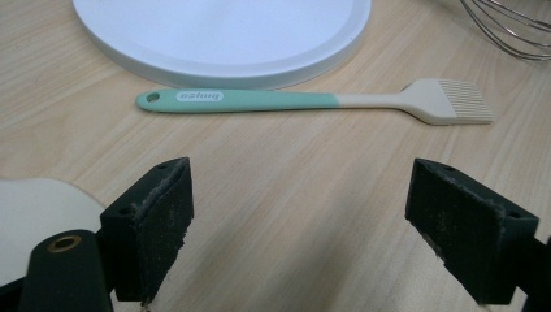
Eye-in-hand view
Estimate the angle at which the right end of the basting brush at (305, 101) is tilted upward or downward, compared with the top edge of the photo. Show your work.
Ends: right (497, 100); left (135, 102)
Result: 0°.
